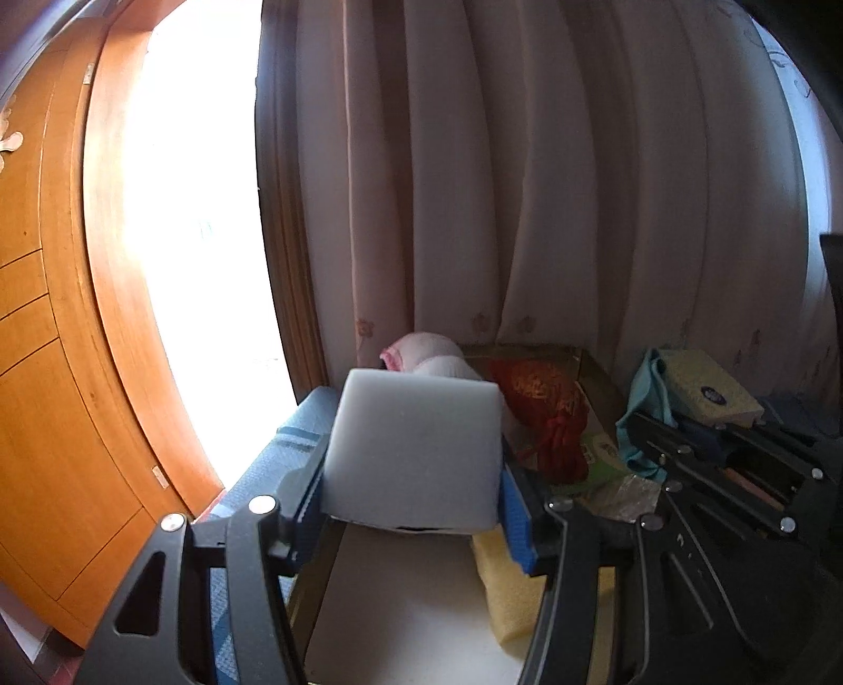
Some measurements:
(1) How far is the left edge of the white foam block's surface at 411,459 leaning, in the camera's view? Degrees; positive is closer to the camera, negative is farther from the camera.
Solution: 4
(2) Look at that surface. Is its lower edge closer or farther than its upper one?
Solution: closer
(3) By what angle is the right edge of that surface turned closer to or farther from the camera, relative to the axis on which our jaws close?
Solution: 4° farther from the camera
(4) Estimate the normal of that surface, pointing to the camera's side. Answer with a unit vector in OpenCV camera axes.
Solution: x=0.10, y=-0.60, z=-0.80
